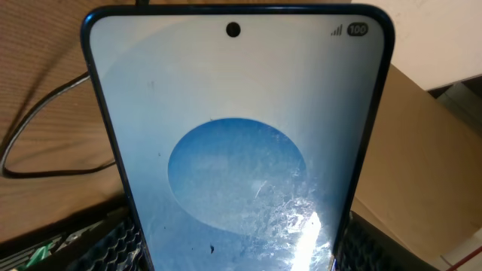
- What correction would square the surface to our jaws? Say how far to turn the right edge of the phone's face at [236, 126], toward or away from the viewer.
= Turn it away from the viewer by 1°.
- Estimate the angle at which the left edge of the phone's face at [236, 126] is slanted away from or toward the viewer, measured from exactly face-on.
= Away by 3°.
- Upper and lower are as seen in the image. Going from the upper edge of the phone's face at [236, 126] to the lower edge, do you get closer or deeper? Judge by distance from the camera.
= Deeper.
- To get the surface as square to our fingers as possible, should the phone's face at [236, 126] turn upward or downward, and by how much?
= Turn it down by 1°.
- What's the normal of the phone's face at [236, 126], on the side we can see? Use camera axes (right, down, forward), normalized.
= x=-0.03, y=0.42, z=-0.91
